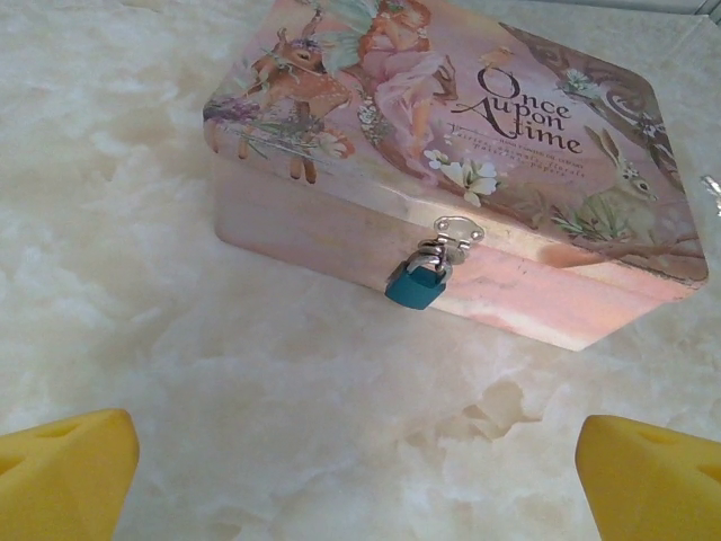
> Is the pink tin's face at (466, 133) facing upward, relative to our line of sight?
yes
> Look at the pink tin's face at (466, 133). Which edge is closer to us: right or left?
left
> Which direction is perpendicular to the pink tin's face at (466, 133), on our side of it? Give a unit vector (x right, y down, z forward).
[0.23, -0.51, -0.83]
